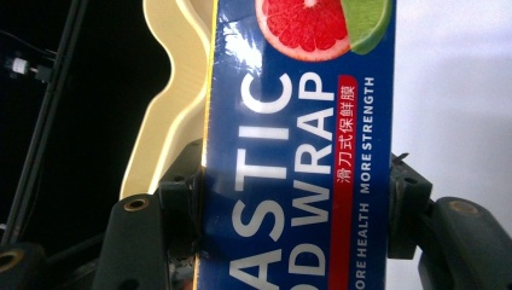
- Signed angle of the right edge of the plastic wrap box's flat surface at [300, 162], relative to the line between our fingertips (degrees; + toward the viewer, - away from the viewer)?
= 5
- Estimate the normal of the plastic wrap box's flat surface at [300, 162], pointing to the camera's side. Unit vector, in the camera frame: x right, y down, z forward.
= (-0.07, -0.03, -1.00)
